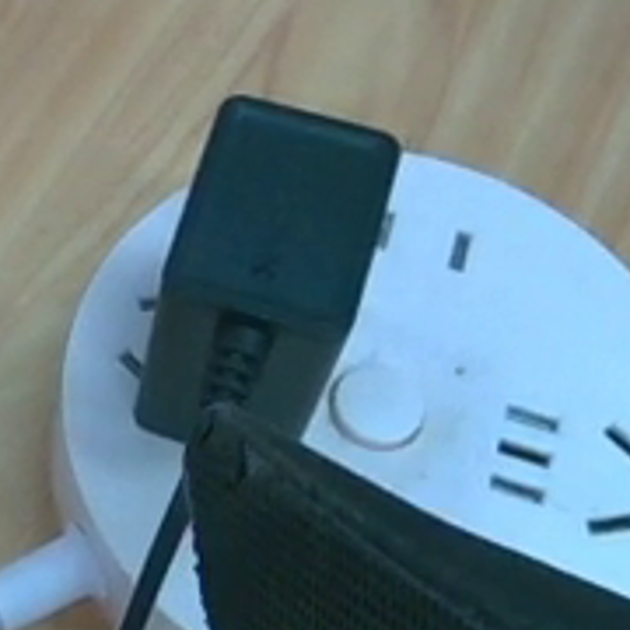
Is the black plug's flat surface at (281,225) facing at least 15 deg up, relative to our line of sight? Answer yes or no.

Yes

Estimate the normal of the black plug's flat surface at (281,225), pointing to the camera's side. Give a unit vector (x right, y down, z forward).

x=0.18, y=-0.45, z=-0.88

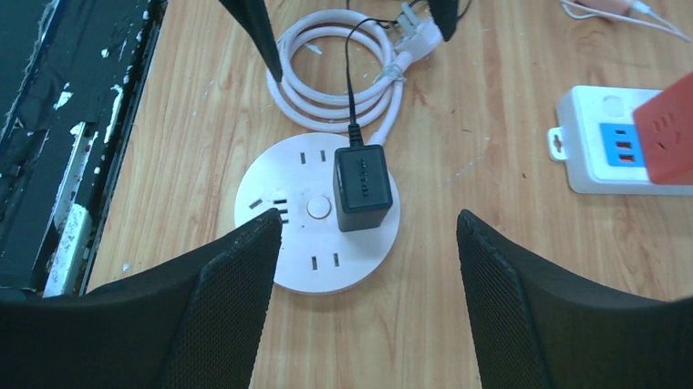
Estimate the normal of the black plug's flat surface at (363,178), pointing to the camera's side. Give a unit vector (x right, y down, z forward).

x=0.03, y=-0.28, z=-0.96

